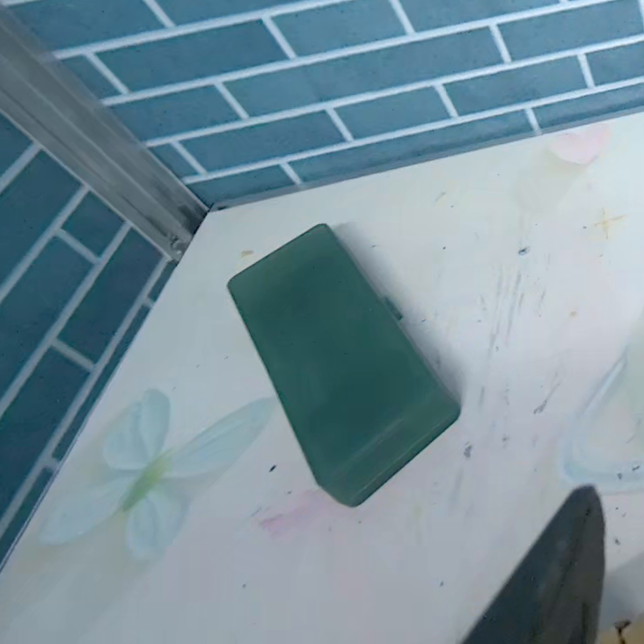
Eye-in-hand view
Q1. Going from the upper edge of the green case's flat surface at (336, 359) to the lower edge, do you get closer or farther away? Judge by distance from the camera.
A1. Closer

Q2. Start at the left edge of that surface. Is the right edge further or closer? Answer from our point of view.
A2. Closer

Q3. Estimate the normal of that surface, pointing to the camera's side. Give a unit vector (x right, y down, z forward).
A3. x=-0.51, y=-0.59, z=-0.63

